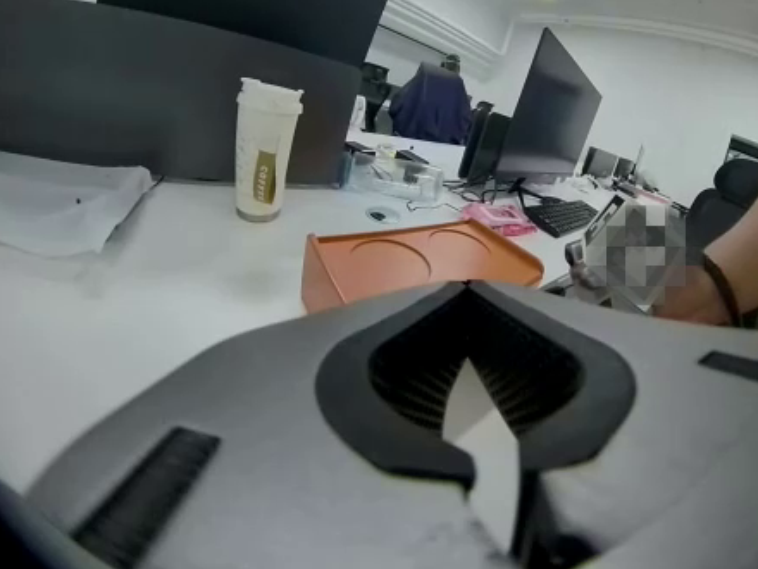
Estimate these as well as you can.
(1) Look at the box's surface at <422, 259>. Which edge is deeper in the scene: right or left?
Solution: Right.
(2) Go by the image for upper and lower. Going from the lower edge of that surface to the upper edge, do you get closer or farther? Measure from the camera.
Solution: Farther.
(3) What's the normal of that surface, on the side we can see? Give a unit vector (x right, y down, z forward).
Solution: x=0.18, y=-0.71, z=-0.68
